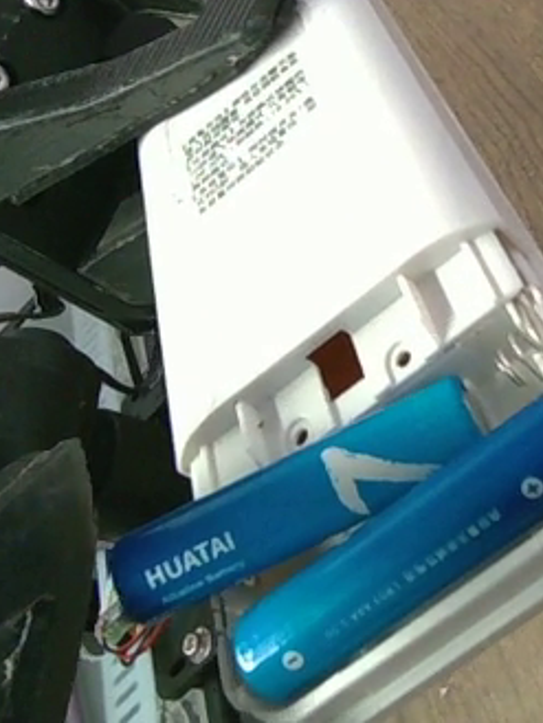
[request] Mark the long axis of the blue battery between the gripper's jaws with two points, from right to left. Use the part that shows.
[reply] [473, 406] and [118, 598]
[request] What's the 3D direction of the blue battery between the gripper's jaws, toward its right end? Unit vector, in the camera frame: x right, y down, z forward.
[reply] (0.86, -0.45, -0.22)
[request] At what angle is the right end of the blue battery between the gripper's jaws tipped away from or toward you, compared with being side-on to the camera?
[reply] Toward by 15°
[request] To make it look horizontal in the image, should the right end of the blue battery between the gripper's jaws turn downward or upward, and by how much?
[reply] Turn it down by 28°
